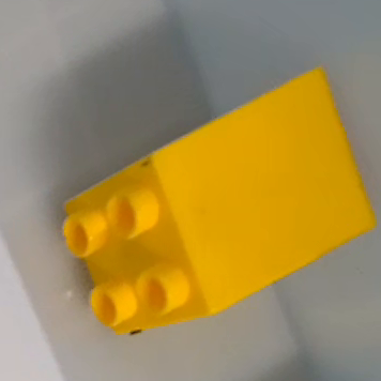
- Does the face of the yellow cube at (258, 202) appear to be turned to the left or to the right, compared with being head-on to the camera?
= right
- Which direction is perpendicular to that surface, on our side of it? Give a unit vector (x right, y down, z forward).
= (0.57, -0.22, -0.79)
